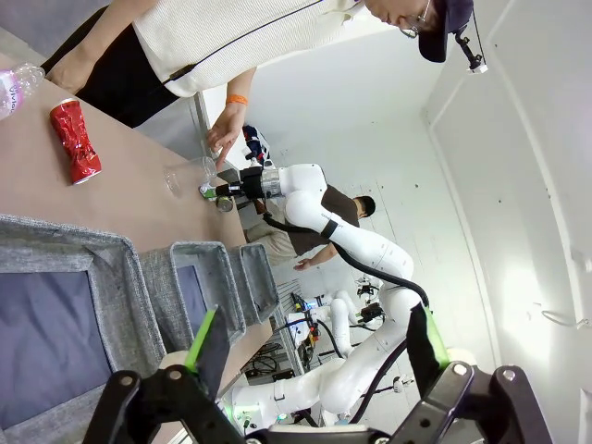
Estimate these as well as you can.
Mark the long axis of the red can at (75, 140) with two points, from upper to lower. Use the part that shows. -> (62, 101) and (90, 178)
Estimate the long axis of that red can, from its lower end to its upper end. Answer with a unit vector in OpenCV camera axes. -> [-0.37, -0.90, -0.24]
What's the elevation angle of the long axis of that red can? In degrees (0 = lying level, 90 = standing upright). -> 2 deg.
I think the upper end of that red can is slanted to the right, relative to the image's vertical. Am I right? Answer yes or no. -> No.
